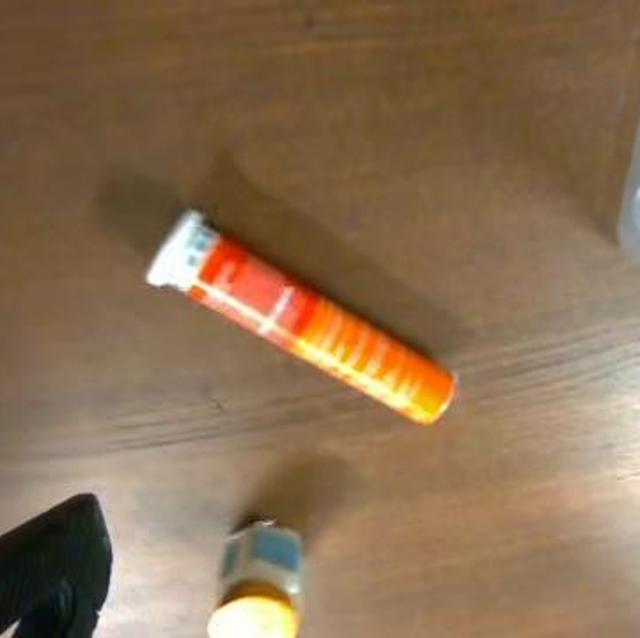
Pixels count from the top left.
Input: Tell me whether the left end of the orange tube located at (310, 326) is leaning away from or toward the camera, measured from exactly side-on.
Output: Toward the camera
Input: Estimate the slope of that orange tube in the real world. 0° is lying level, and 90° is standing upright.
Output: 4 degrees
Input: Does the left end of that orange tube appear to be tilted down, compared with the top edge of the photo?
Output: No
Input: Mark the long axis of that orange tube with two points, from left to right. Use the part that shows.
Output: (163, 244) and (449, 403)
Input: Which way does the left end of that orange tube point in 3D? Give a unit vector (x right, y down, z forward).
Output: (-0.85, -0.48, -0.20)
